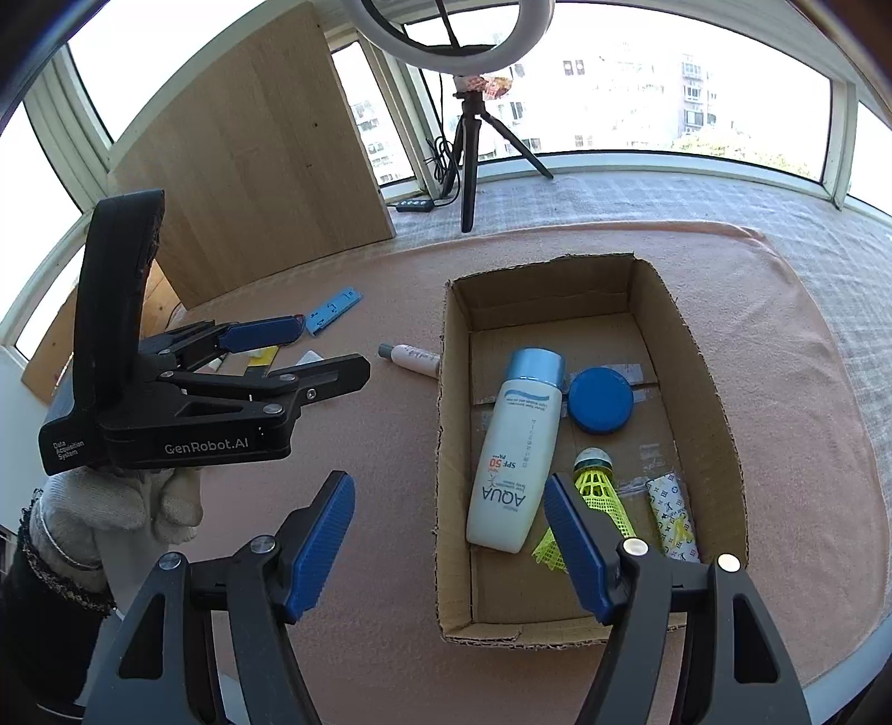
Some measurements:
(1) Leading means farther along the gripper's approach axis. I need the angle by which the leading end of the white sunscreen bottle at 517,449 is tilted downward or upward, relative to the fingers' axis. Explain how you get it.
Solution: Ends: upper 537,347; lower 492,549
Axis, lower to upper (right, down, forward): x=0.28, y=-0.84, z=0.46
Fingers: x=0.00, y=-0.19, z=0.98
Result: 50 deg up
